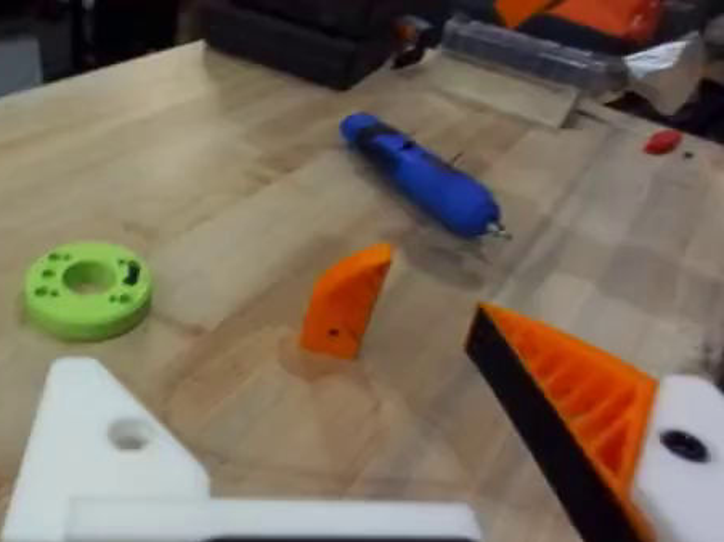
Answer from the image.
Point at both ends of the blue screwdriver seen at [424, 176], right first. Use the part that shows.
[504, 240] and [347, 116]
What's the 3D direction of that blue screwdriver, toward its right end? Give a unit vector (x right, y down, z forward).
(0.56, 0.62, -0.55)
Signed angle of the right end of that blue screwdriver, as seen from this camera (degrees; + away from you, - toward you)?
-37
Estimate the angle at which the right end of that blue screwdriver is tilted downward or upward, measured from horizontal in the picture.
38° down.
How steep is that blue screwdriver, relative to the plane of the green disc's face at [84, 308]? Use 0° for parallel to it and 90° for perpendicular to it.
0°.
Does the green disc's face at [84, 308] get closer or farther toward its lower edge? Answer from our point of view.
Closer.
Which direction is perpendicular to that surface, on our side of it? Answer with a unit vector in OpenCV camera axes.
(0.25, -0.76, -0.60)
